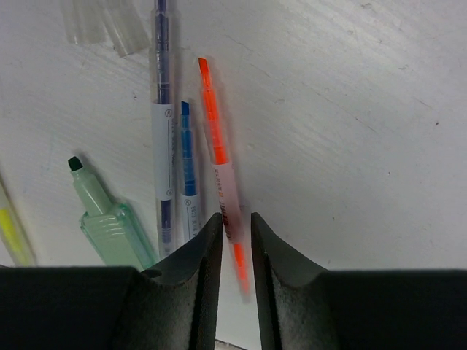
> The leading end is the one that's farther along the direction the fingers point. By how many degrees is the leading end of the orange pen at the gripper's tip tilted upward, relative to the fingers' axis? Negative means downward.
67
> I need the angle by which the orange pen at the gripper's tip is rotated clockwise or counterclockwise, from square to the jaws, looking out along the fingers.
CCW by 9°
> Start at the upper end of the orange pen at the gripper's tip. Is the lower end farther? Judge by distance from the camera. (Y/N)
Y
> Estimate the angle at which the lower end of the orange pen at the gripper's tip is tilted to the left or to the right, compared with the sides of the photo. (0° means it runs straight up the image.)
Right by 11°
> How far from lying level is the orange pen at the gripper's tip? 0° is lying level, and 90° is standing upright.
2°
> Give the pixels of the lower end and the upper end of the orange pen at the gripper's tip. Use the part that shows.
[246, 293] and [201, 58]
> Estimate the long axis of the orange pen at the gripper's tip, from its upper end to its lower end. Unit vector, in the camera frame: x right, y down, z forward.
x=0.15, y=0.89, z=0.43
